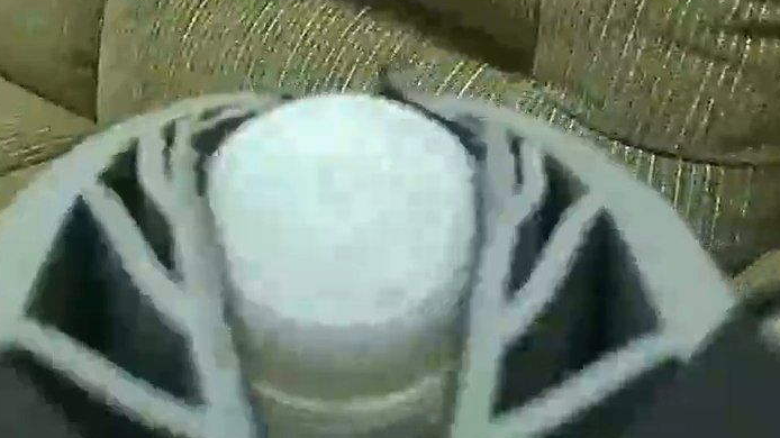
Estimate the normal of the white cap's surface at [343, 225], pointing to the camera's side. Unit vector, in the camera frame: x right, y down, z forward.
(0.02, -0.51, -0.86)
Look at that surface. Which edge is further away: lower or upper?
The upper edge
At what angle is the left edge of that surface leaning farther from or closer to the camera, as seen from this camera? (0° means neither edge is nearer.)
0°
